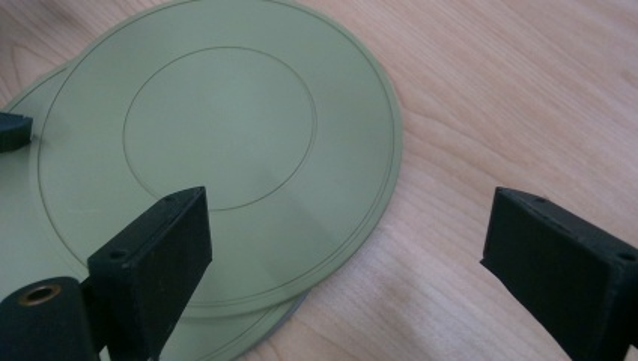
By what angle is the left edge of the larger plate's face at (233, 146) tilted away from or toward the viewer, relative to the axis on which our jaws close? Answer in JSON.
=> {"direction": "toward", "degrees": 3}
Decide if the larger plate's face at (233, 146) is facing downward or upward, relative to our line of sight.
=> up
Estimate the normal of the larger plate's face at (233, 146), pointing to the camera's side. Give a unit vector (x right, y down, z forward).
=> x=0.06, y=-0.35, z=-0.94
